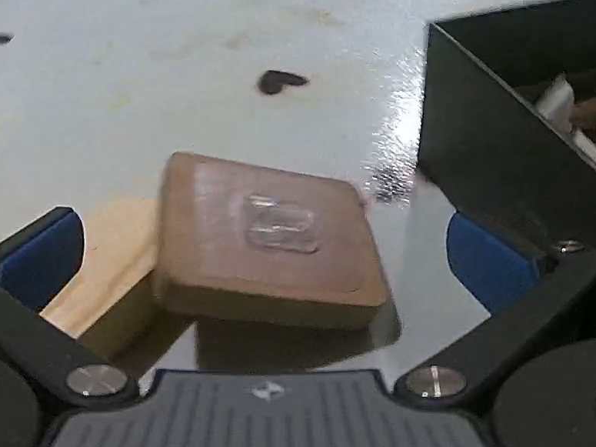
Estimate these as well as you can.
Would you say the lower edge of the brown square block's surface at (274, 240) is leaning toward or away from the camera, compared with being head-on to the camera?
toward
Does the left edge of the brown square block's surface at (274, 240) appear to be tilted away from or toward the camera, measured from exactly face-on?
toward
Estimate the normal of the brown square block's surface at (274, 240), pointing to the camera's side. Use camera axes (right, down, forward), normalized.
x=0.34, y=-0.65, z=-0.68
